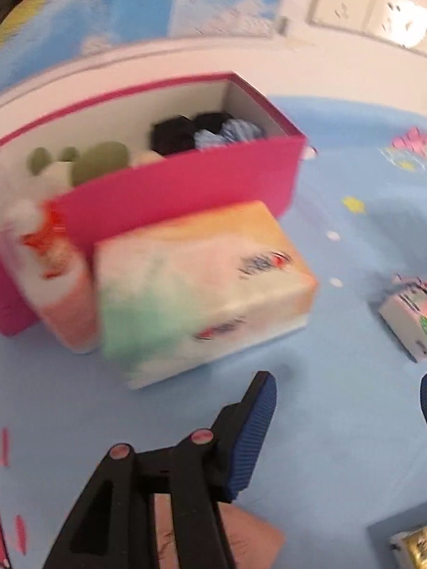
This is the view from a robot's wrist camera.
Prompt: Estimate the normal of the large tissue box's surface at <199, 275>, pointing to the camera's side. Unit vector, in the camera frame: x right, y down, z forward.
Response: x=-0.12, y=-0.56, z=-0.82

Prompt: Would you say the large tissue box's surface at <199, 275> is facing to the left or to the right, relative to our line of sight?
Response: left

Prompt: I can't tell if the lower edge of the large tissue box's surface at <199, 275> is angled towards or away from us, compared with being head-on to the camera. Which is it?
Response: towards

